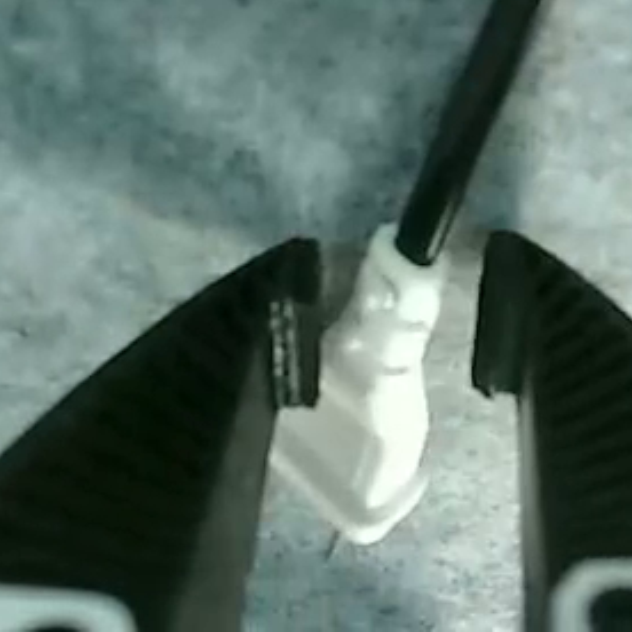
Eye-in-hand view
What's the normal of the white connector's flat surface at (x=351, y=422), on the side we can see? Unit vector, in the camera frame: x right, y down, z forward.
[-0.34, 0.61, -0.72]
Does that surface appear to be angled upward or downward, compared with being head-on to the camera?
Down.
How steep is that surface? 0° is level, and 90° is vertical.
21 degrees.
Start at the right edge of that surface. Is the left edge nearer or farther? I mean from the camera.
Farther.
